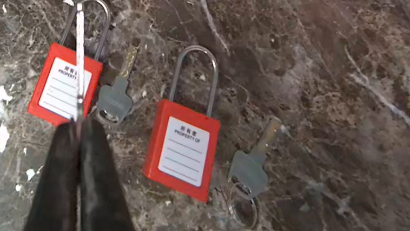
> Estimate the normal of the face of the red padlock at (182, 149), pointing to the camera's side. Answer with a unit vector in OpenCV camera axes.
(0.31, 0.00, -0.95)
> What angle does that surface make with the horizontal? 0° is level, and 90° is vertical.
1 deg.
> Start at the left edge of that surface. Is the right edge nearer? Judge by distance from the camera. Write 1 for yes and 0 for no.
0
